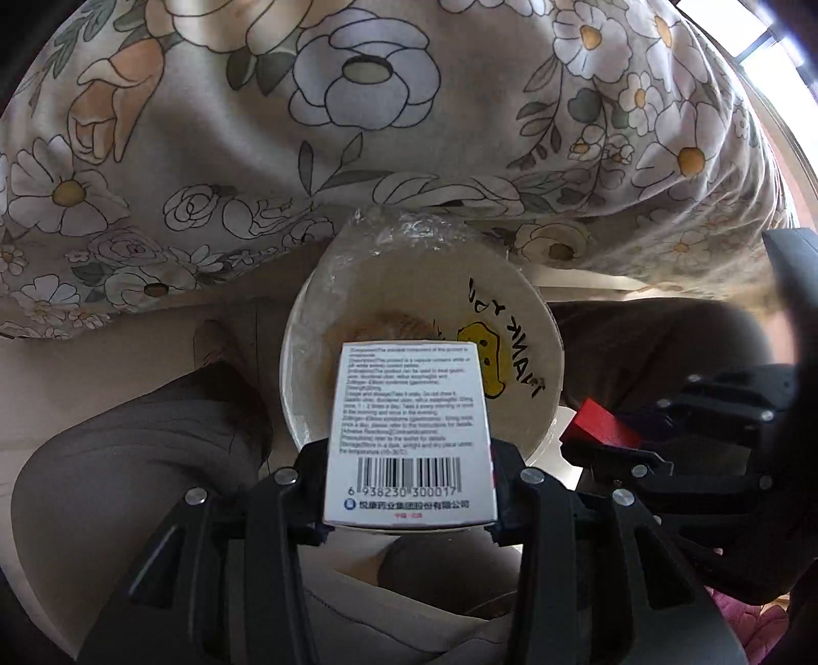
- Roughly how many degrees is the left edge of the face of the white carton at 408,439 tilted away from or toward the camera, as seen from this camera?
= 1 degree toward.
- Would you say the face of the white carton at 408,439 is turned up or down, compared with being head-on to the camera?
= Up.
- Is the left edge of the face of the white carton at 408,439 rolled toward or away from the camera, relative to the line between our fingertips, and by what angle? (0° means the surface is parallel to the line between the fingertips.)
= 0 degrees.
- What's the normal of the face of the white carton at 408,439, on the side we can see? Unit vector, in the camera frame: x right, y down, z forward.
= x=0.01, y=-0.65, z=-0.76
